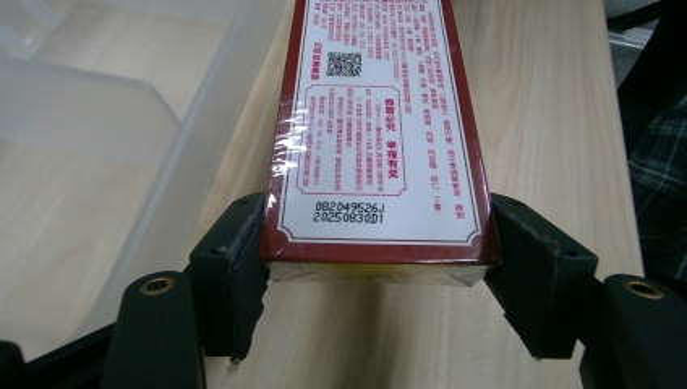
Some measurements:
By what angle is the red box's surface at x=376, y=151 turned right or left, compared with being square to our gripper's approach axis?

0 degrees.

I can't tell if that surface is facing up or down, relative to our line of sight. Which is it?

Up.

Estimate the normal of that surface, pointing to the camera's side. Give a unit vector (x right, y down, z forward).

x=0.00, y=-0.42, z=-0.91

